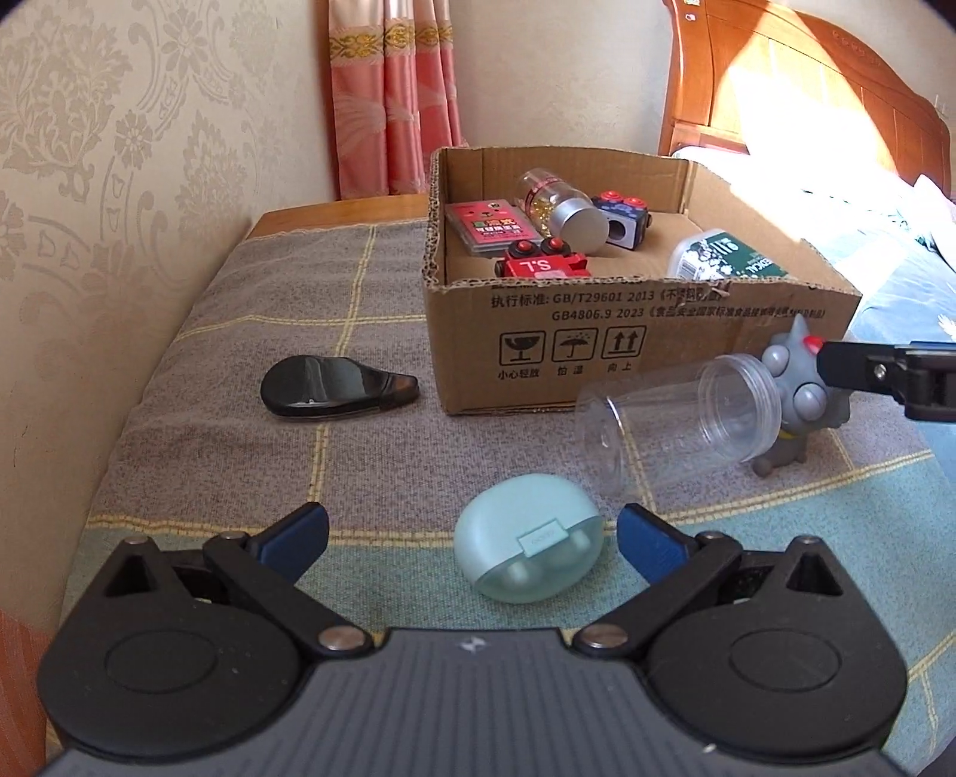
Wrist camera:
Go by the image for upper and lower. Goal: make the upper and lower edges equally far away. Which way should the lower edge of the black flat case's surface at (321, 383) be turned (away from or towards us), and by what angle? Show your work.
Normal (right, down, forward): (0.04, -0.65, -0.76)
Result: turn it 43 degrees away from us
